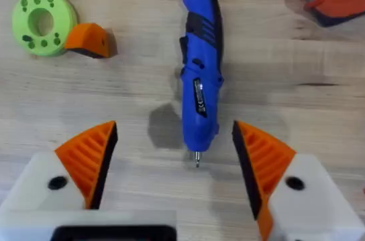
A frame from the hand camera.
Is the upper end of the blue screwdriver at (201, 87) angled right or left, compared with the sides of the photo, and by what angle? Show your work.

Ends: upper (204, 0); lower (198, 167)
Result: right by 2°

